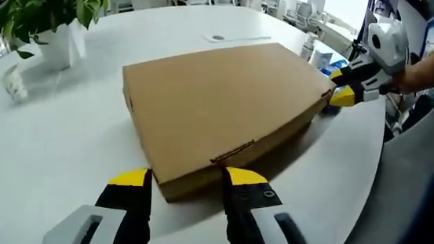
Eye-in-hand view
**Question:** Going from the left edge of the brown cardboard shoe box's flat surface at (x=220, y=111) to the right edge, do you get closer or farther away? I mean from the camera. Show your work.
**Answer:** Normal (right, down, forward): [0.15, -0.64, -0.75]
Result: Farther away

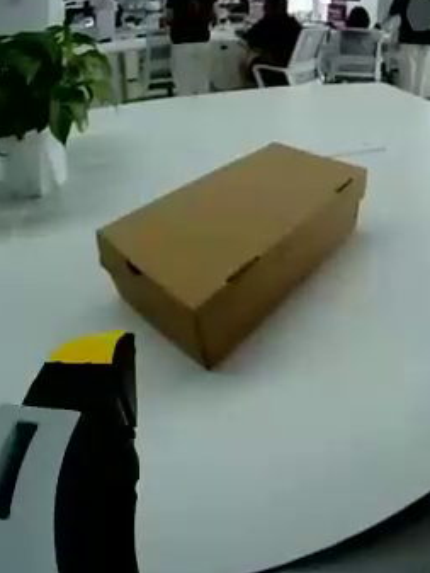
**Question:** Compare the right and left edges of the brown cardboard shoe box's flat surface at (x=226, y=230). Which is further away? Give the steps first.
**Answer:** Normal (right, down, forward): [-0.12, -0.71, -0.69]
Result: The left edge

